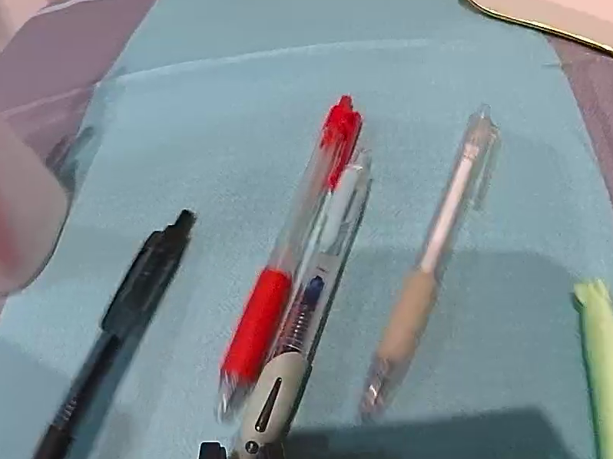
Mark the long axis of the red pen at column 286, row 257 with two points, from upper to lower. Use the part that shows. column 352, row 97 and column 218, row 417
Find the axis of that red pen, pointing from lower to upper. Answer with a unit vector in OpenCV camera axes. (0.32, -0.78, 0.55)
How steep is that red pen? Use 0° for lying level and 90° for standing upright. 3°
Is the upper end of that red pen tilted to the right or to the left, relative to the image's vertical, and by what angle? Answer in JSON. {"direction": "right", "degrees": 23}
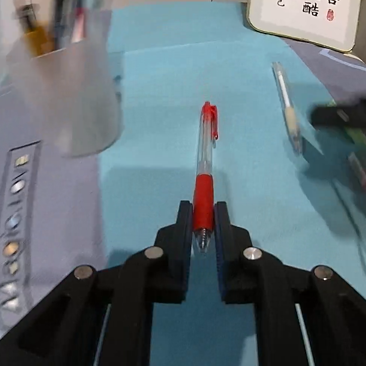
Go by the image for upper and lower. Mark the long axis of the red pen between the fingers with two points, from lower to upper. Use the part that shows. column 201, row 251 and column 208, row 101
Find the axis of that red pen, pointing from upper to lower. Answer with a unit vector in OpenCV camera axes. (-0.10, 0.72, -0.69)
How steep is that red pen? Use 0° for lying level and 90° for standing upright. 17°
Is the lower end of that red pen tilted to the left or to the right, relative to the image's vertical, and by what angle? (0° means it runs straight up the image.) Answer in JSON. {"direction": "left", "degrees": 3}
